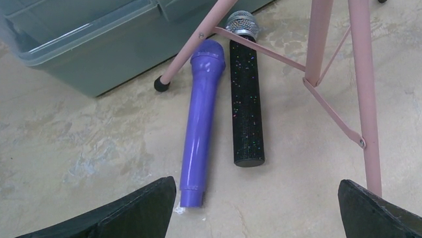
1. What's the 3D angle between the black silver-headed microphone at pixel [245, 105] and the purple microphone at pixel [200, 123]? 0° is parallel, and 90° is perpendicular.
8 deg
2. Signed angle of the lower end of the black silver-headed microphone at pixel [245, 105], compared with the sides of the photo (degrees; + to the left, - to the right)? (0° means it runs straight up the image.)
-3
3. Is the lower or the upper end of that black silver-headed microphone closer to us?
Lower
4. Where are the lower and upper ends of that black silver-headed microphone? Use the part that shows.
[249, 167] and [242, 40]
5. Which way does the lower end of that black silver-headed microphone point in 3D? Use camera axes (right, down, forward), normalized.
(0.00, 0.90, -0.43)
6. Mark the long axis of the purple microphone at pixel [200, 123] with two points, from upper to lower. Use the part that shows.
[212, 39] and [188, 207]
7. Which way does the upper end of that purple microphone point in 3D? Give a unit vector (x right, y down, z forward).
(0.13, -0.93, 0.36)
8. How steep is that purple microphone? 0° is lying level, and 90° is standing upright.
3 deg
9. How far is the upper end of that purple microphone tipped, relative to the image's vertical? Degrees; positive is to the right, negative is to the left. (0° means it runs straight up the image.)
8
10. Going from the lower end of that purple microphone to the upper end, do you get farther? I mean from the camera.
Yes
